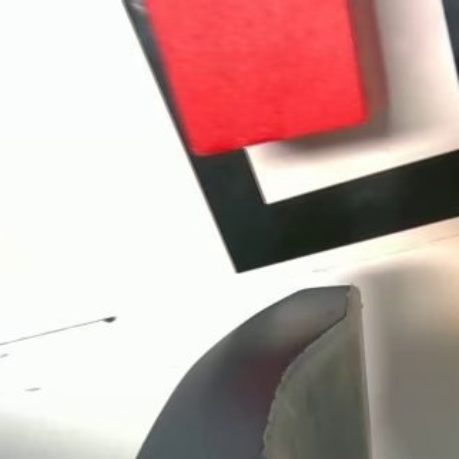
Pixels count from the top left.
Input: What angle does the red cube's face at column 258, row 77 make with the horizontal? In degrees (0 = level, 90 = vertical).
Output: 0 degrees
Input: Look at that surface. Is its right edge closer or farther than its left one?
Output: closer
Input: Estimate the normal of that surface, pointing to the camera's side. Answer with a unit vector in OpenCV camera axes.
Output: x=-0.33, y=0.31, z=-0.89
